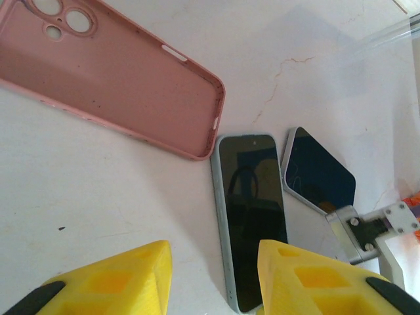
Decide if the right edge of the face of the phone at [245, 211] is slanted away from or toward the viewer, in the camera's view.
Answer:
Away from the viewer.
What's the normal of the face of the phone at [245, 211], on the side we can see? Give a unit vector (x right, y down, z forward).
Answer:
(0.58, -0.07, -0.81)
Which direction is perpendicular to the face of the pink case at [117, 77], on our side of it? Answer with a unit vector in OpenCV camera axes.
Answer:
(0.58, -0.10, -0.81)
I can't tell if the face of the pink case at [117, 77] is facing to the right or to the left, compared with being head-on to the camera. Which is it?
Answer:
To the right.
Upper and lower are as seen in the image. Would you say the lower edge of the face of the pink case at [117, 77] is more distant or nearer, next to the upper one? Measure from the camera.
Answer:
Nearer.
